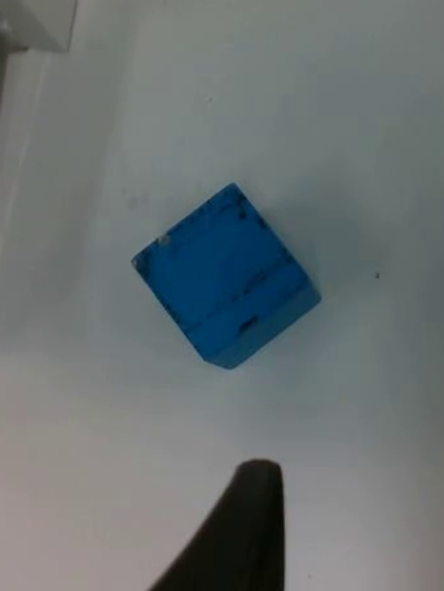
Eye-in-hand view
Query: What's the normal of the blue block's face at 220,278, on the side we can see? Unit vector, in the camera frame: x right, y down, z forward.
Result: [-0.18, -0.18, -0.97]
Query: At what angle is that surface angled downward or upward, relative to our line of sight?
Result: 12° upward
